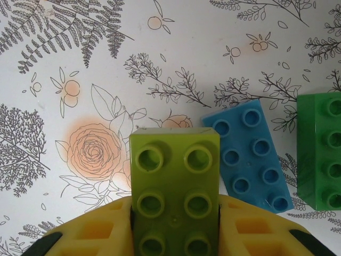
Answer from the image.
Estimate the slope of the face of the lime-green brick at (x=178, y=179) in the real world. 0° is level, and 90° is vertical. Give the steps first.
Normal (right, down, forward): [-0.05, 0.11, -0.99]
Up: [-0.08, 0.11, -0.99]
Result: 2°.
